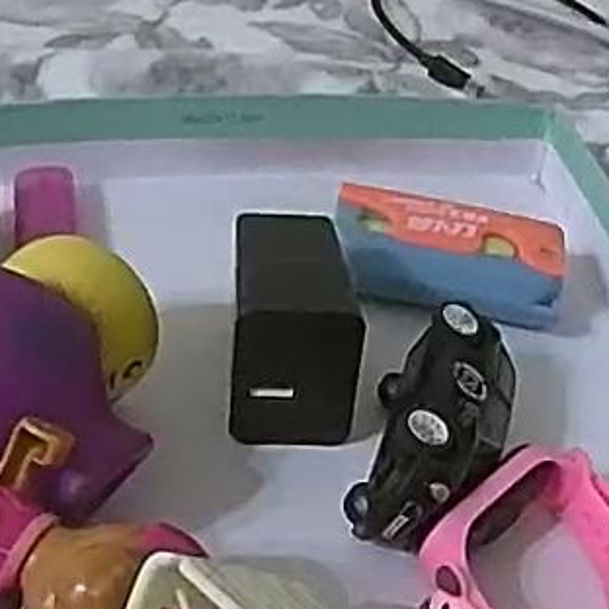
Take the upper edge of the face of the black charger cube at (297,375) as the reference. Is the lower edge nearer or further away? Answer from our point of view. Further away
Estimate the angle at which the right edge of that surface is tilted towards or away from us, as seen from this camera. 4° away
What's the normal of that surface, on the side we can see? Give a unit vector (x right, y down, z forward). [0.07, 0.55, -0.83]
